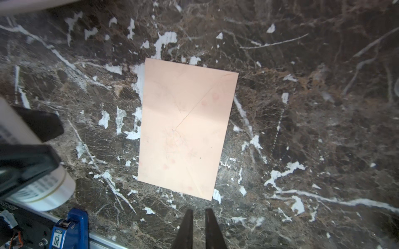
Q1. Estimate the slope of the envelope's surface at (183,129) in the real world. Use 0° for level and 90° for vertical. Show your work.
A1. Normal (right, down, forward): x=-0.19, y=0.22, z=-0.96
Up: x=-0.15, y=0.23, z=-0.96
Result: 2 degrees

